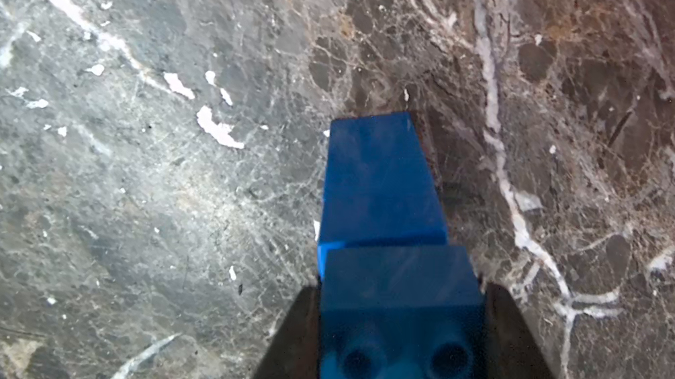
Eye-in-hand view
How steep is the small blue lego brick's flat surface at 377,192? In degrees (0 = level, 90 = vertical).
88°
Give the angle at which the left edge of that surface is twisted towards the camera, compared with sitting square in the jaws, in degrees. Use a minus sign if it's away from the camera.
-2
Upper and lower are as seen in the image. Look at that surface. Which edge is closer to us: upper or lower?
lower
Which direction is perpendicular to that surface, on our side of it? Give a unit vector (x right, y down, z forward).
[-0.08, -0.86, -0.51]
